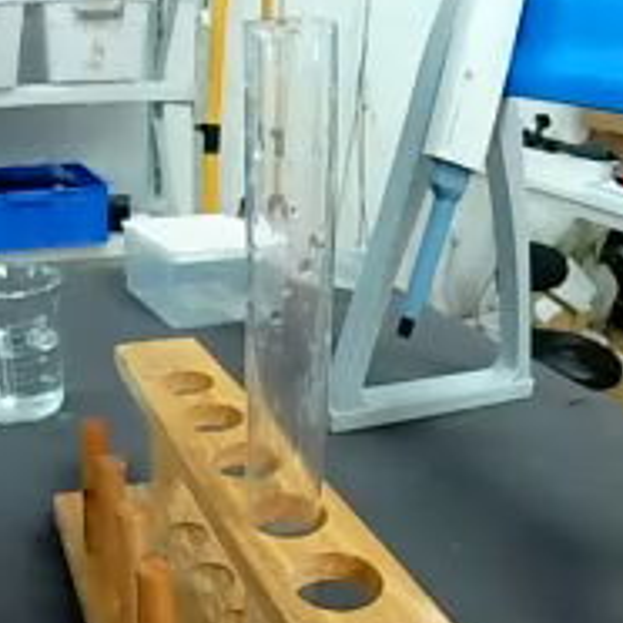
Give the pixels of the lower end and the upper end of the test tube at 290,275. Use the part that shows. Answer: 286,534 and 287,17
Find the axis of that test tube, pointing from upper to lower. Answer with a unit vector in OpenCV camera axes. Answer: (-0.02, 0.94, 0.33)
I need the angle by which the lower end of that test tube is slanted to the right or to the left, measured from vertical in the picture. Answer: 0 degrees
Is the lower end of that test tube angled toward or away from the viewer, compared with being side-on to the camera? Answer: away
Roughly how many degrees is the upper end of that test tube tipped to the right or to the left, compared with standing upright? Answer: 3 degrees left
